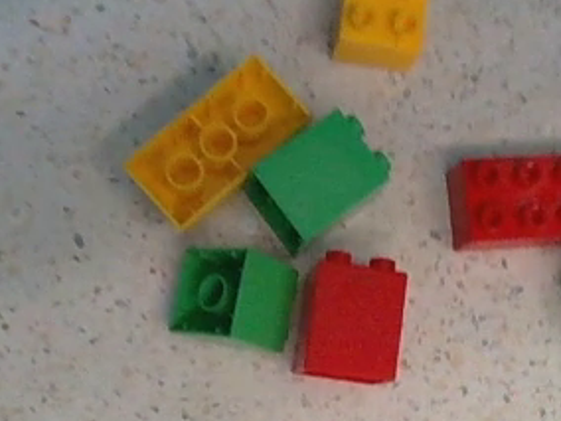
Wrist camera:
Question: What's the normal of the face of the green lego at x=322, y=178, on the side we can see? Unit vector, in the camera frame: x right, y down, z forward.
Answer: (0.09, -0.26, -0.96)

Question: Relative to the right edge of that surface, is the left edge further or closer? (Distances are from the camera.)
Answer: Closer

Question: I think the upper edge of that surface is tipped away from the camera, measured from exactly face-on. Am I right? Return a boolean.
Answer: True

